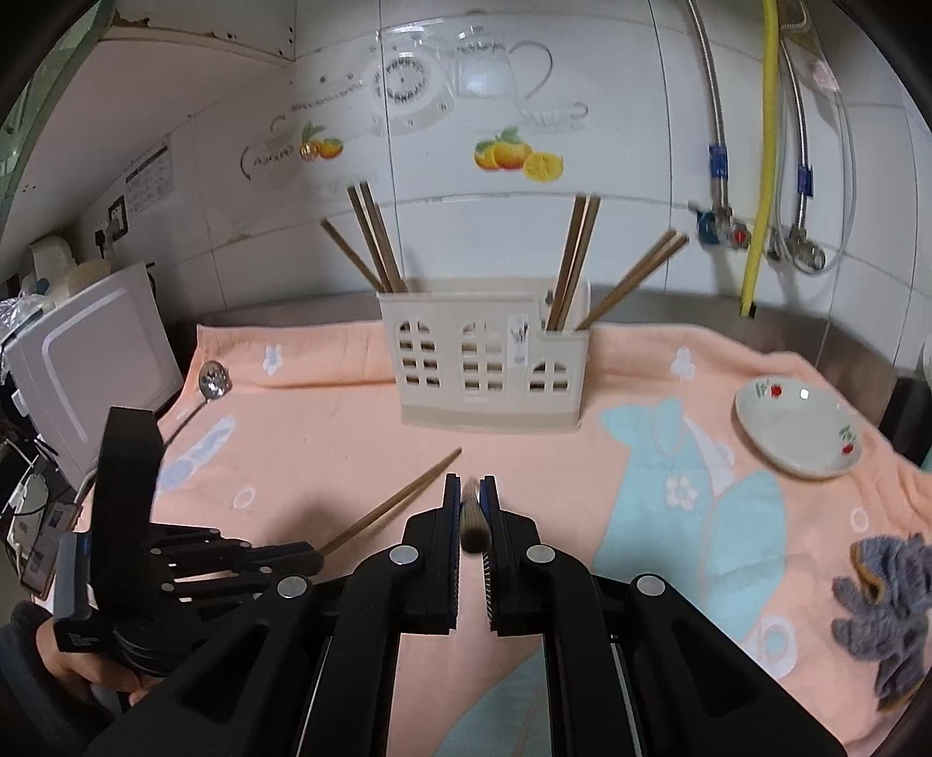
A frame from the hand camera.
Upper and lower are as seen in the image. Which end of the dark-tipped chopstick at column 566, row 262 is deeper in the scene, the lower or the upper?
Lower
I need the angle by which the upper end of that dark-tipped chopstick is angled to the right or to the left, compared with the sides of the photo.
Right by 13°
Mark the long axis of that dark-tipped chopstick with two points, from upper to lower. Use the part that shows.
column 581, row 194 and column 550, row 331
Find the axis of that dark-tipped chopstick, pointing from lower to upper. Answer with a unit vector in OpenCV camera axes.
[-0.02, -0.54, -0.84]
